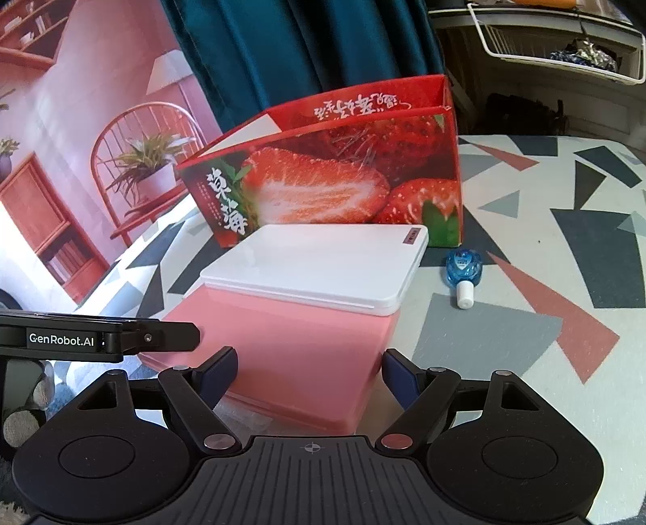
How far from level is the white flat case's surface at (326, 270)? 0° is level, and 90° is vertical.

9 deg.

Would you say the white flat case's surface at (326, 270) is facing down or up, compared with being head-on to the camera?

Up.

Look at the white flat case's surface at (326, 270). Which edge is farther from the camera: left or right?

The left edge.

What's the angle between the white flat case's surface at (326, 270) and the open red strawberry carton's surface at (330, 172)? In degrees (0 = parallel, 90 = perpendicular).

81 deg.

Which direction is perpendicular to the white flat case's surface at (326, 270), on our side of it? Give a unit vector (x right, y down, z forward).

[-0.21, -0.85, -0.49]

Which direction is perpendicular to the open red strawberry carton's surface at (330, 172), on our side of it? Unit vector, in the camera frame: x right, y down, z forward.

[-0.36, 0.66, -0.67]

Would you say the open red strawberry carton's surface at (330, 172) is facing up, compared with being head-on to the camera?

No.

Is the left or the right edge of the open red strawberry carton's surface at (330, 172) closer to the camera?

The right edge.

